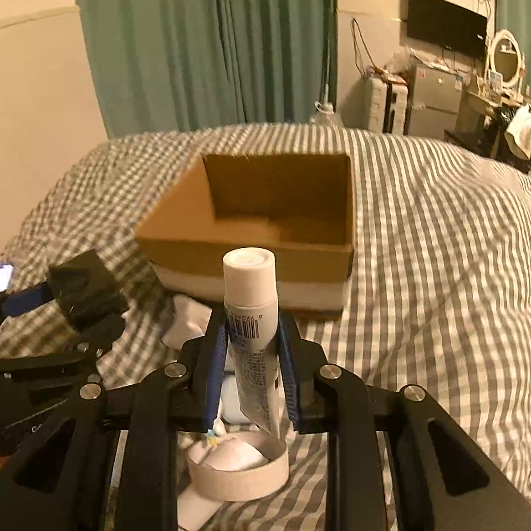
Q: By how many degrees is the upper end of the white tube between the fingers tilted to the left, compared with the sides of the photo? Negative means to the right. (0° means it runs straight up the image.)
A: 2
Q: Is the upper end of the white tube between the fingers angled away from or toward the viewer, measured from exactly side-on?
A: toward the viewer
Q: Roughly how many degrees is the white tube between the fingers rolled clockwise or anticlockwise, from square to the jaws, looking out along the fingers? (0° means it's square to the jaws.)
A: anticlockwise by 2 degrees
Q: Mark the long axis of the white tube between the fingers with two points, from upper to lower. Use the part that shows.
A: x=252, y=247 and x=260, y=437
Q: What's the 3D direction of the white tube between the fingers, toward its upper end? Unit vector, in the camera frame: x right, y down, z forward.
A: x=-0.02, y=-0.94, z=-0.33
